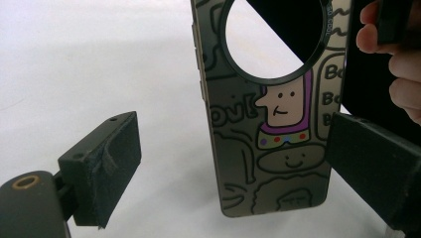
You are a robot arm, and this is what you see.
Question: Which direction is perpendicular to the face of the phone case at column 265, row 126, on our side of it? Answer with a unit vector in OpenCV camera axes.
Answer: x=0.03, y=0.41, z=-0.91

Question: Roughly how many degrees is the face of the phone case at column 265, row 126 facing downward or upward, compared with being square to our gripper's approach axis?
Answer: 7° downward

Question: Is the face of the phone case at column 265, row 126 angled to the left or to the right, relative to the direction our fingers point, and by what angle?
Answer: 2° to the right

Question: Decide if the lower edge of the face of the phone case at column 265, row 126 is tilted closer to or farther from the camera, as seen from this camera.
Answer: Farther from the camera

